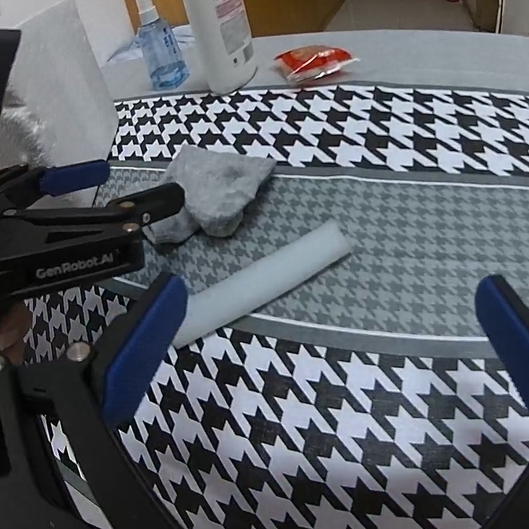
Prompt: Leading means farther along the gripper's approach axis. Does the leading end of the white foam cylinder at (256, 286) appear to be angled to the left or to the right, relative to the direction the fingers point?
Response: right

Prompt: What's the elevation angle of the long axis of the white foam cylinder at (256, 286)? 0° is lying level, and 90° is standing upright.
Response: 2 degrees

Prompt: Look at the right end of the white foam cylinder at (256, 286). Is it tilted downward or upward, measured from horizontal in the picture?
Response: up

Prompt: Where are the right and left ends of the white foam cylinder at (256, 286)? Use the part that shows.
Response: (344, 233) and (167, 335)

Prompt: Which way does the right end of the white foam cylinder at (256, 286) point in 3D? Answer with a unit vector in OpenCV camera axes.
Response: [0.86, -0.51, 0.04]

